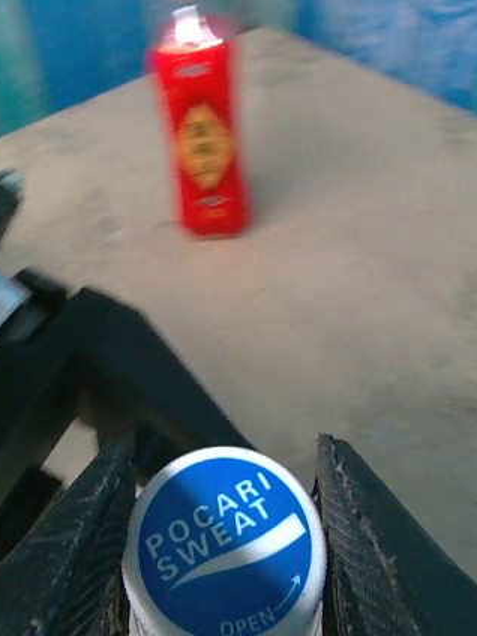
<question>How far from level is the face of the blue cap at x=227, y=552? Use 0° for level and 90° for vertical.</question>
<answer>9°.</answer>
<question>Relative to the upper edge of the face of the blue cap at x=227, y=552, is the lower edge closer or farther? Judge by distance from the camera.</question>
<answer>Closer.</answer>
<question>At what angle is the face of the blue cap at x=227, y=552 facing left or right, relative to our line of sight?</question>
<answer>2° right.</answer>
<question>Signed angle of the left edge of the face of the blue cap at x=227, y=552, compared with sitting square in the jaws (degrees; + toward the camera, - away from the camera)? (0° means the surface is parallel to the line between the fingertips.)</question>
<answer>2</answer>
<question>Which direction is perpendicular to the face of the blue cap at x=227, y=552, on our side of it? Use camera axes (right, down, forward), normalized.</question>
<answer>[0.04, -0.54, -0.84]</answer>
